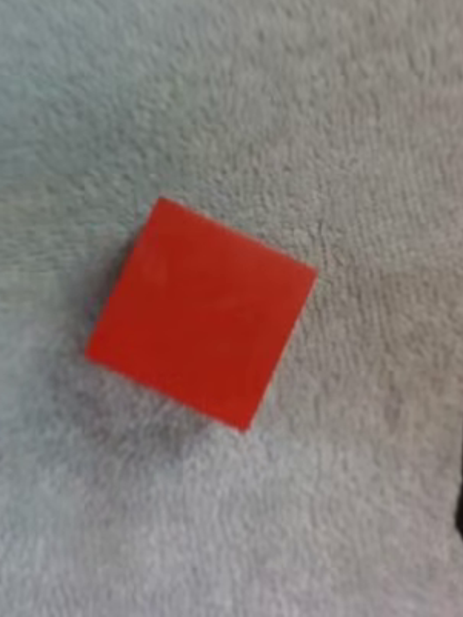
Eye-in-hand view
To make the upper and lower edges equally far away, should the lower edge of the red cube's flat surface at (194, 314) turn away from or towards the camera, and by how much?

turn it 5° away from the camera

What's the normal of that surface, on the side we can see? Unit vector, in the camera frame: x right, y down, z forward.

(0.15, -0.10, -0.98)

